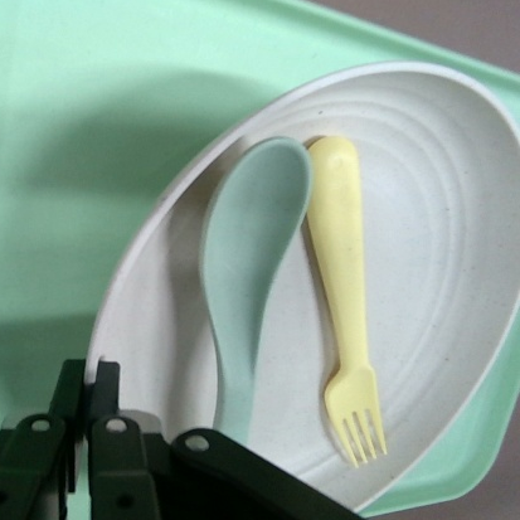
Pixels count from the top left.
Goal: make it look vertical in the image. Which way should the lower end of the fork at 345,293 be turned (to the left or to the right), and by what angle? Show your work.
Ends: lower 361,466; upper 329,136
Result: turn it to the left by 6 degrees
